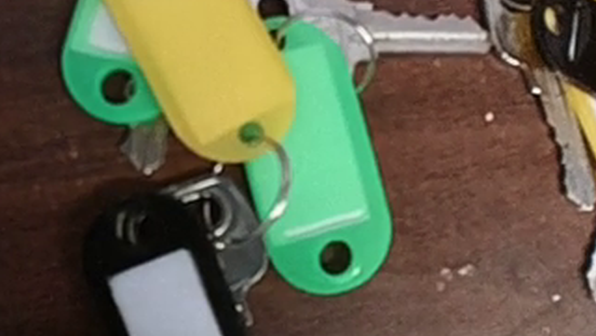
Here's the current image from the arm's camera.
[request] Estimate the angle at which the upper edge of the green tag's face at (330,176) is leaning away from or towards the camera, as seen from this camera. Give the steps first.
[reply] Normal (right, down, forward): (0.23, -0.06, -0.97)
Result: 3 deg away
